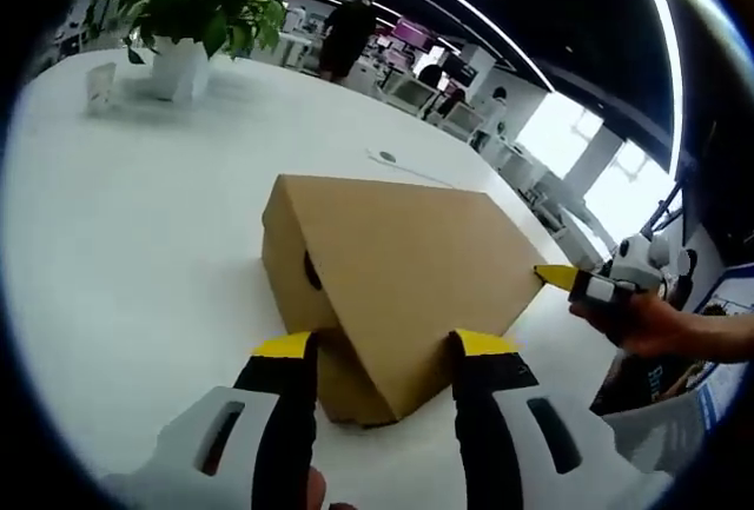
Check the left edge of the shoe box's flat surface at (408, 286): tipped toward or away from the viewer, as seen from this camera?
toward
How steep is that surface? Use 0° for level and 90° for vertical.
3°
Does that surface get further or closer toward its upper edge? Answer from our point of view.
further
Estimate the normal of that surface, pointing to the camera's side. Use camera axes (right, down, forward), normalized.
x=0.40, y=-0.61, z=-0.69
